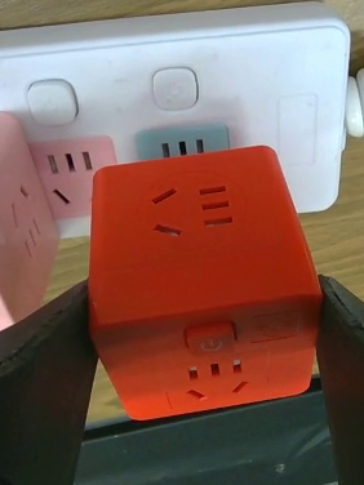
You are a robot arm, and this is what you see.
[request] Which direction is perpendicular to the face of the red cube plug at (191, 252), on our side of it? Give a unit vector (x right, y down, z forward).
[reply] [-0.09, -0.63, -0.77]
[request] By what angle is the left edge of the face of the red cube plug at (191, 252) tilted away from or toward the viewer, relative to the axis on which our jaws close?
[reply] 1° away
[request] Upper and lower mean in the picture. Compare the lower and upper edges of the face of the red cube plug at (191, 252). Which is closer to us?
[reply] lower
